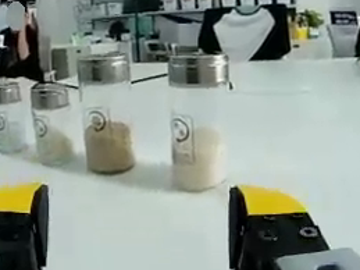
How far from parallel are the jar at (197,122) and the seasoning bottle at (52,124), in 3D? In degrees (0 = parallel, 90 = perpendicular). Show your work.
Ends: upper (196,55); lower (195,190)
Axis, lower to upper (right, down, forward): x=-0.01, y=-0.95, z=-0.30
Other ends: upper (50,83); lower (56,165)
Other axis, lower to upper: x=0.00, y=-0.96, z=-0.27
Result: 2°
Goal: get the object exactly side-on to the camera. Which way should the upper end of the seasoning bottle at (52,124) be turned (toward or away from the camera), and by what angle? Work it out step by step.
Ends: upper (50,83); lower (56,165)
Axis, lower to upper (right, down, forward): x=0.00, y=-0.96, z=-0.27
Result: turn it 14° away from the camera
